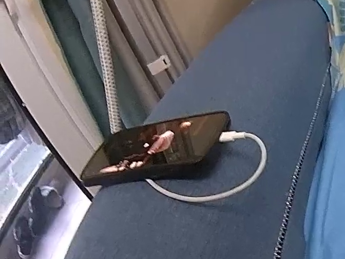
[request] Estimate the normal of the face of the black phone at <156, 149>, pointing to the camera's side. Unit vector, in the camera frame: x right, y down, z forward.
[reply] (-0.41, -0.80, -0.44)
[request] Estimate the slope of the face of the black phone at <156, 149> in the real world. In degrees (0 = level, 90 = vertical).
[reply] 7 degrees
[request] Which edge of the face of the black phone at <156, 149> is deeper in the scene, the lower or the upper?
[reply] The upper edge
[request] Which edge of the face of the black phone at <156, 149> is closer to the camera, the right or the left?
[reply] The right edge
